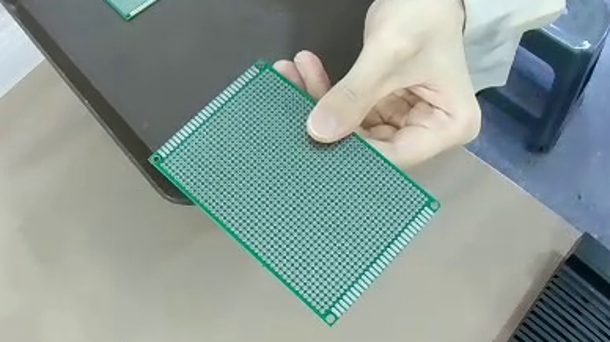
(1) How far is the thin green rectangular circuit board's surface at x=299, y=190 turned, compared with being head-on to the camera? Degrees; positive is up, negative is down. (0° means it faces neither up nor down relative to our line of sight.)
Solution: 22
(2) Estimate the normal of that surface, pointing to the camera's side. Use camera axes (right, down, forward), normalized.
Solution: x=0.04, y=-0.41, z=-0.91
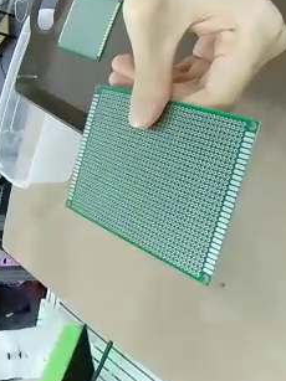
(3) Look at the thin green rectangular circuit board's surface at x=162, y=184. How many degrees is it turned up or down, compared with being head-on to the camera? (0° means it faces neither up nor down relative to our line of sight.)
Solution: Up by 7°.
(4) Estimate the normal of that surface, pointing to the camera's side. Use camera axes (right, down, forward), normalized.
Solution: x=-0.66, y=-0.09, z=-0.75
